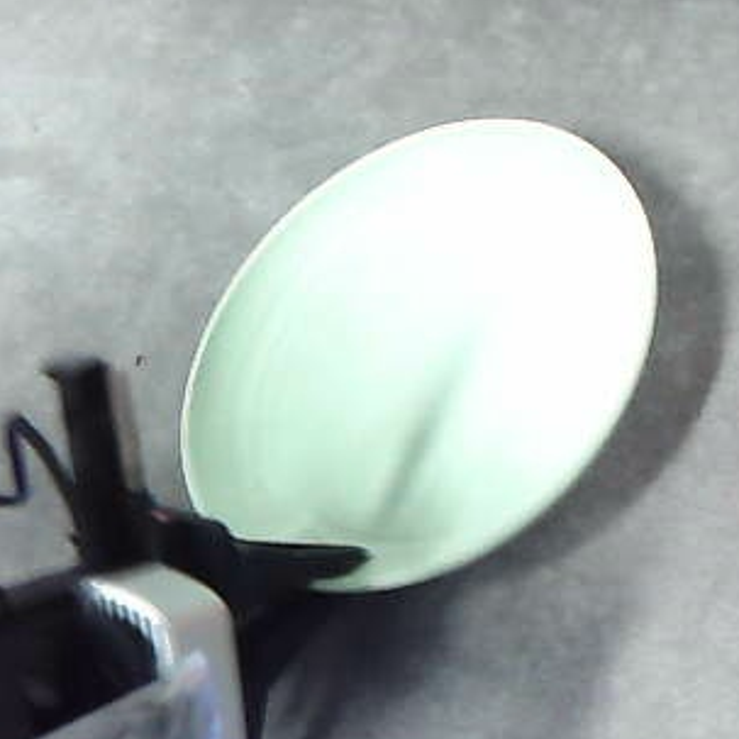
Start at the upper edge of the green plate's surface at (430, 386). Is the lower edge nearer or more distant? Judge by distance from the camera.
Nearer
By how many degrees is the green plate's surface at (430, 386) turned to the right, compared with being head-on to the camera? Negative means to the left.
-31
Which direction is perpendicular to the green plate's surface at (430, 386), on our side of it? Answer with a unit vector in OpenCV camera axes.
x=-0.50, y=-0.44, z=-0.75
